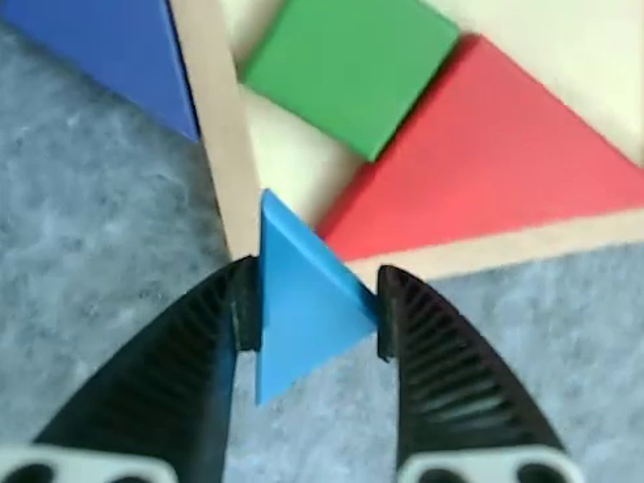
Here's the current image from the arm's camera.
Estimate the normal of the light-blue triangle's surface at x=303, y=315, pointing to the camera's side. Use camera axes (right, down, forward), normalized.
(-0.10, 0.50, -0.86)
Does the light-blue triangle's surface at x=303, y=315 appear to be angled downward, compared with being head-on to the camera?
Yes
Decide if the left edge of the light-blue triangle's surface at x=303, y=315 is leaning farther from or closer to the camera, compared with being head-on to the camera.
Farther
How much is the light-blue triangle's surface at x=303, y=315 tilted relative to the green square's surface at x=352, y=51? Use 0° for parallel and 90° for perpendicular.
15°
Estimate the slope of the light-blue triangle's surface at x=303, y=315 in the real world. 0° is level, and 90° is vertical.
14°
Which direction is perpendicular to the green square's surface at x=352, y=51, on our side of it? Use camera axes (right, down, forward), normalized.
(0.14, 0.42, -0.90)
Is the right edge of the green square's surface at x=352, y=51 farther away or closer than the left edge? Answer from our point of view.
Farther away
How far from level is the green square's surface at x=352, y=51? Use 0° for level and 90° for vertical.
1°
